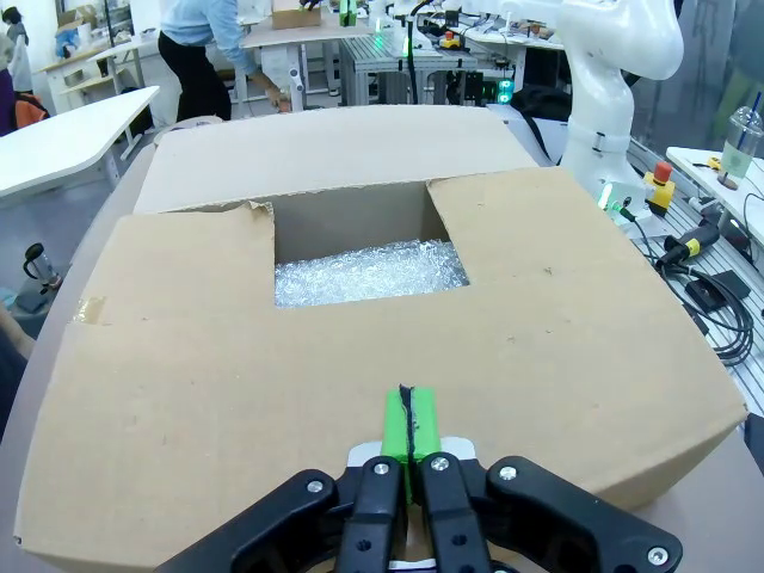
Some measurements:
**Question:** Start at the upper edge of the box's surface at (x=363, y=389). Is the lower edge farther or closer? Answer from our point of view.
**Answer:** Closer

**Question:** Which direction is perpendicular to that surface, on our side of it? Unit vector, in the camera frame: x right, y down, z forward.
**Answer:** (-0.01, -0.76, -0.65)

